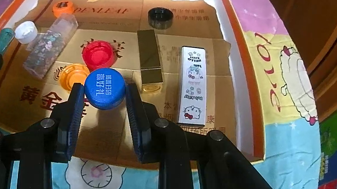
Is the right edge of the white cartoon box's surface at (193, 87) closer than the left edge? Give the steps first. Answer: Normal (right, down, forward): (0.16, -0.37, -0.91)
Result: nope
